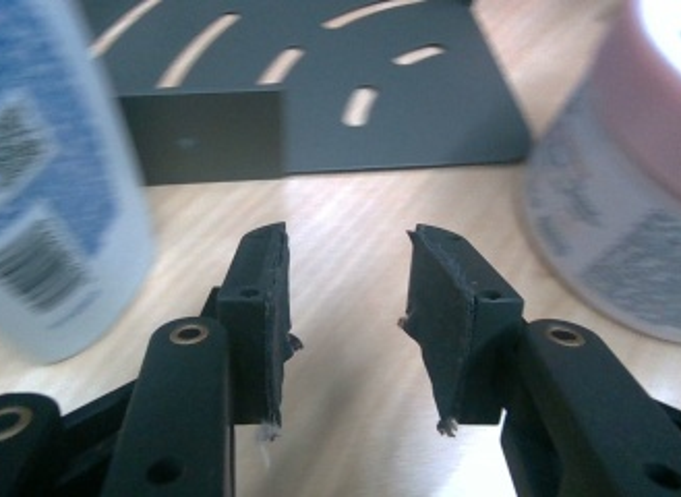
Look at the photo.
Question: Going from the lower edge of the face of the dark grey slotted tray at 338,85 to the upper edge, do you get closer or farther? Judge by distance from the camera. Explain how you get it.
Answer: Normal (right, down, forward): [0.08, -0.52, -0.85]
Result: farther

